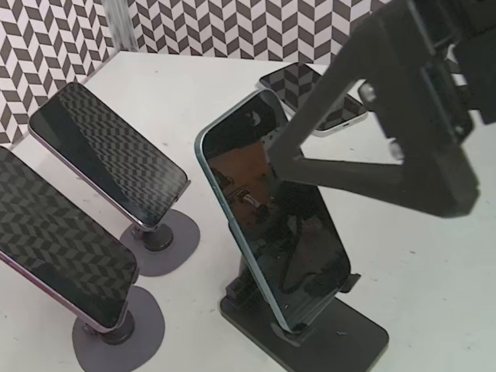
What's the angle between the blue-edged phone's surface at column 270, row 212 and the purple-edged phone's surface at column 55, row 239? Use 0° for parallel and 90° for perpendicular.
31°.
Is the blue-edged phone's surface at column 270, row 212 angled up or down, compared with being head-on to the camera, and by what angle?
6° down.
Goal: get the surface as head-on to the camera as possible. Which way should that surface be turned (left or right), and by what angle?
Turn it 39° left.
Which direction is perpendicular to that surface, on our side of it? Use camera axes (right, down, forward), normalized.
[0.60, 0.03, -0.80]
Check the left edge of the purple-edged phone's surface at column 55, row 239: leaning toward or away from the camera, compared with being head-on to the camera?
Toward the camera.
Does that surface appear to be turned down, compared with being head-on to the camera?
No.
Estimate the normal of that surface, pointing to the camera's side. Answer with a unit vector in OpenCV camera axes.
[0.74, -0.42, -0.53]
